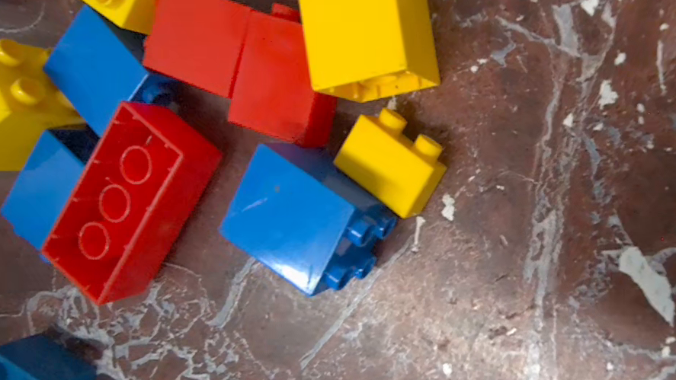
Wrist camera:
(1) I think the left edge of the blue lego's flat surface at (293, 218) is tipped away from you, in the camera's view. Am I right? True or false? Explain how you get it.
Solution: Normal (right, down, forward): x=-0.50, y=0.07, z=-0.86
Result: True
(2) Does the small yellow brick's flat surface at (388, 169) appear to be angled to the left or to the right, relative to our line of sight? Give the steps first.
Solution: Normal (right, down, forward): x=-0.50, y=0.06, z=-0.86
Result: Left
